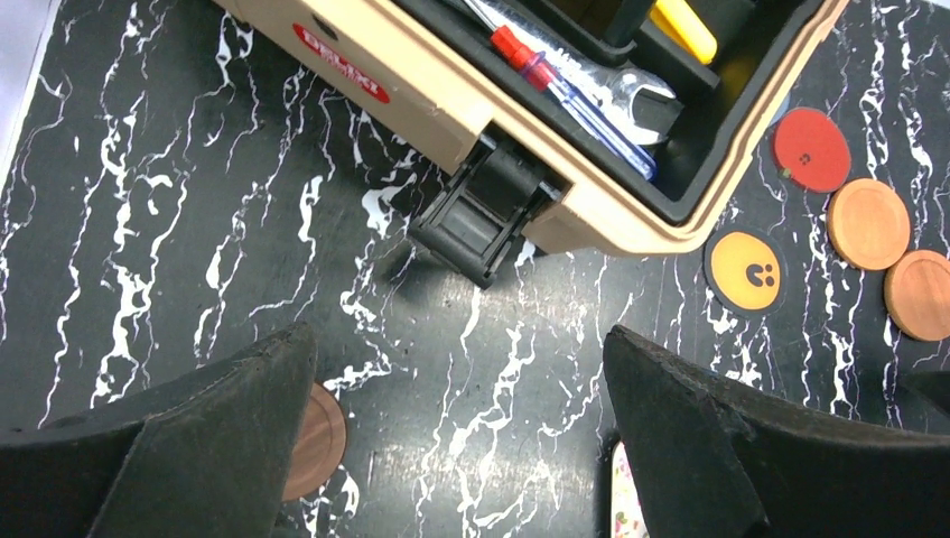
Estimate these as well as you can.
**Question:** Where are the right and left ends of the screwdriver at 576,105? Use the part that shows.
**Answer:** 655,176 and 494,32

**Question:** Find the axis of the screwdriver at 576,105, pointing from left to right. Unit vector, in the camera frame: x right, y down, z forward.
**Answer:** (0.75, 0.66, 0.03)

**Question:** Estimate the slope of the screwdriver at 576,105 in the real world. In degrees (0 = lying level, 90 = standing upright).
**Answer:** 3 deg

